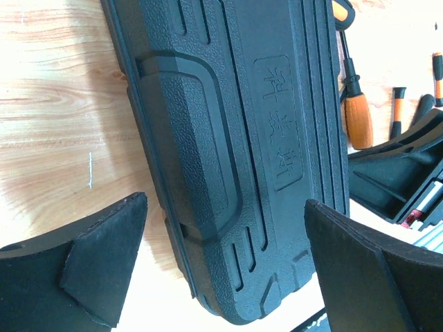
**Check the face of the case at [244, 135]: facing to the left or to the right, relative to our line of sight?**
To the right

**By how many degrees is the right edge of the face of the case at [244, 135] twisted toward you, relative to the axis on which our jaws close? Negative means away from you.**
-36

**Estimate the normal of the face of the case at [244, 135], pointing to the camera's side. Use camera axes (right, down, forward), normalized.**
x=0.57, y=0.11, z=-0.81

